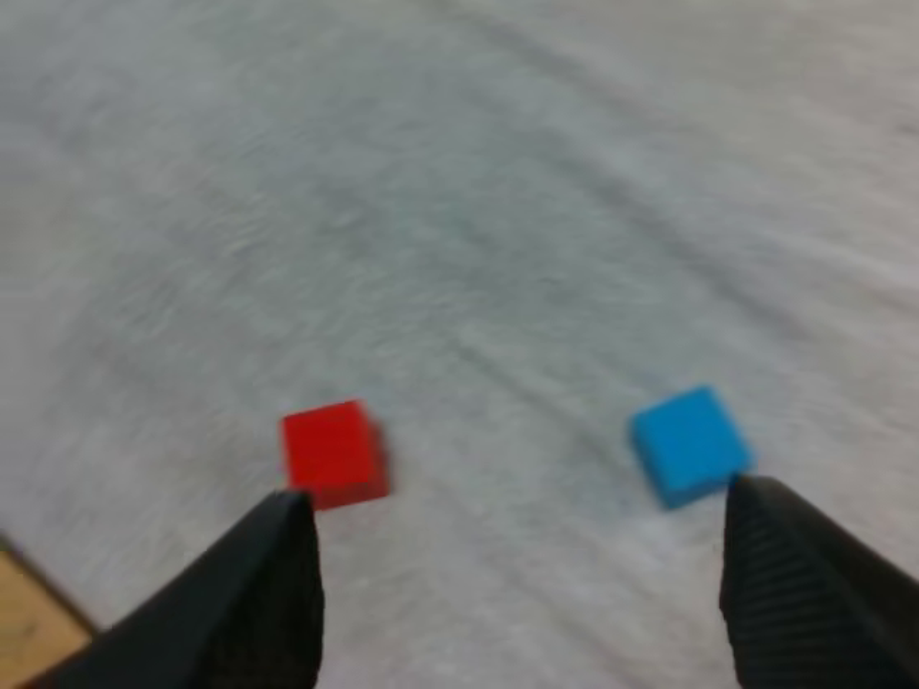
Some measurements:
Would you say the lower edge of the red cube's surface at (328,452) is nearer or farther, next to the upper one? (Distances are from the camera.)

Nearer.

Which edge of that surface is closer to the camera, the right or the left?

The right edge.

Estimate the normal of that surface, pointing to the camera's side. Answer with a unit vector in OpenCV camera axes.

[-0.10, -0.40, -0.91]

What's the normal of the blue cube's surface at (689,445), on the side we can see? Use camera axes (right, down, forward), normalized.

[-0.12, -0.39, -0.91]

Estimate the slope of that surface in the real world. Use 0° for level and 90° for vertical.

2°.

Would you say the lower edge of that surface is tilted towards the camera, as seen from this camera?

Yes.

